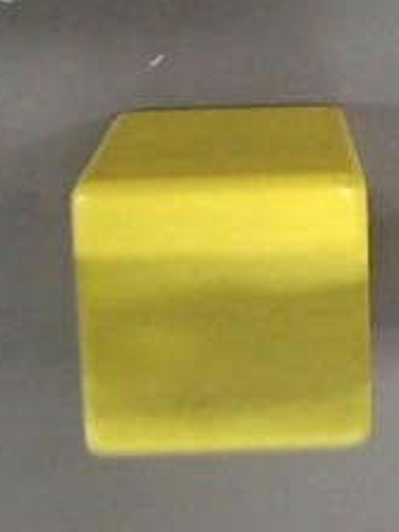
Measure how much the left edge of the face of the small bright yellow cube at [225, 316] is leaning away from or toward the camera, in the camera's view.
3 degrees away from the camera.
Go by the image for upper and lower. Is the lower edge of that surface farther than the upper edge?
Yes.
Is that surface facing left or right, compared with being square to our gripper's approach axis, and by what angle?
0 degrees.
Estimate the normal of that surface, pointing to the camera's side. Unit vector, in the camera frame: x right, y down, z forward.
x=-0.07, y=0.37, z=-0.93
